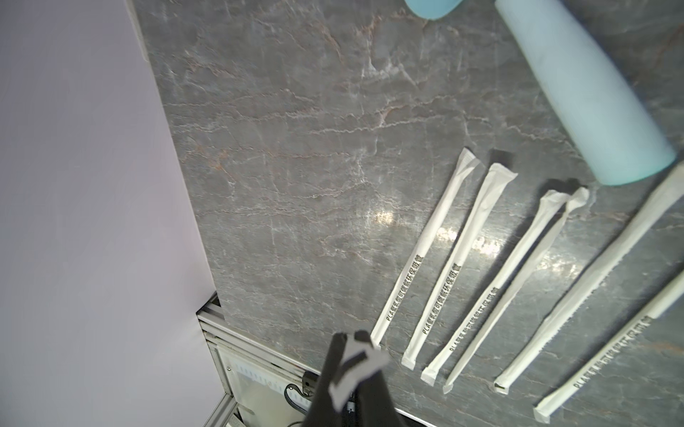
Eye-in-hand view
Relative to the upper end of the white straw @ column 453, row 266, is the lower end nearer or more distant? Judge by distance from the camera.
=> More distant.
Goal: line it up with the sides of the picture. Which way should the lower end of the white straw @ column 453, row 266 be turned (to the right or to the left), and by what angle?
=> Turn it 26° to the right.
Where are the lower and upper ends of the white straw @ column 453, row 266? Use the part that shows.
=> column 404, row 366 and column 503, row 164
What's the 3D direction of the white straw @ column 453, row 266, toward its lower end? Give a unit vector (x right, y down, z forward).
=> (-0.11, 0.82, 0.56)
